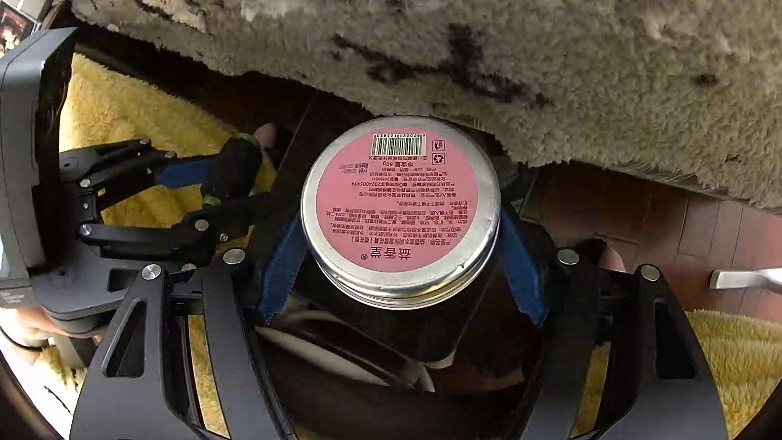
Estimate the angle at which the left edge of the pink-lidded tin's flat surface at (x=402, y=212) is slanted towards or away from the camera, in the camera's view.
7 deg away from the camera.

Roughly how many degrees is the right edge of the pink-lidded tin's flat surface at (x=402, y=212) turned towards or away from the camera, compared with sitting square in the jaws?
8 deg towards the camera.

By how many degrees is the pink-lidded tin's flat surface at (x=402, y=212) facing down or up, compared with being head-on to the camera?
22 deg up.

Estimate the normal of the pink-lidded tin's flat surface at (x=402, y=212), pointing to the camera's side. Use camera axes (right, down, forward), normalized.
(-0.15, -0.35, -0.93)

